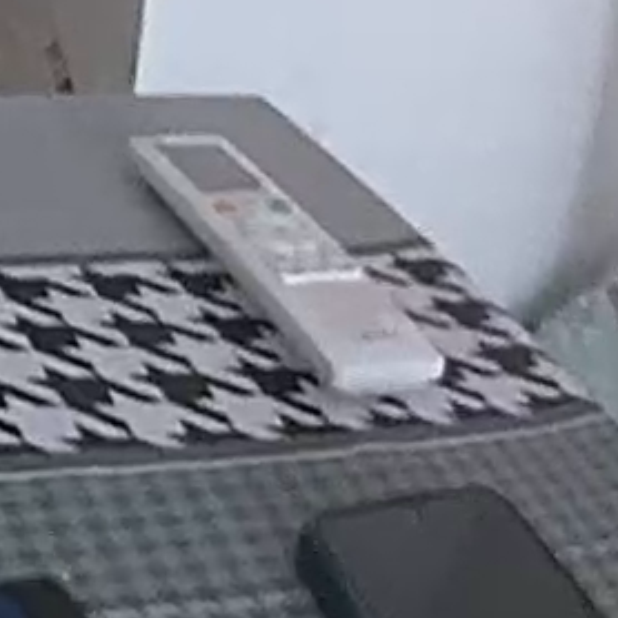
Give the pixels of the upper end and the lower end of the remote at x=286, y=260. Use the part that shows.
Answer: x=146, y=121 and x=419, y=404
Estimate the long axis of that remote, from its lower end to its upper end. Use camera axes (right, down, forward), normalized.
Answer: x=-0.49, y=-0.48, z=0.73
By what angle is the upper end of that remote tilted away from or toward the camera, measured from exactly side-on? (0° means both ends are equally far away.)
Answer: 50 degrees away
